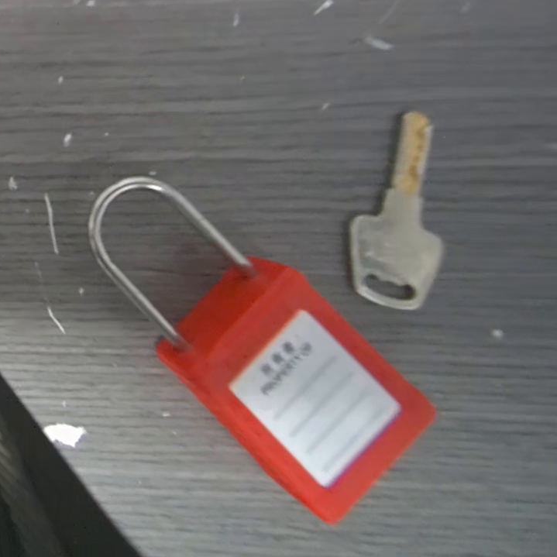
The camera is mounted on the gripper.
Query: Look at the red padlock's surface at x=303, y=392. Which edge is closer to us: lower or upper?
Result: the upper edge
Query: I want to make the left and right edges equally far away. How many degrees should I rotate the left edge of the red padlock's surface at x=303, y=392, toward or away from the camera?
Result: turn it 34° away from the camera
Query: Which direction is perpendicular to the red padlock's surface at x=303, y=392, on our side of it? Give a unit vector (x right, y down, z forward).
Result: x=0.54, y=0.12, z=-0.83
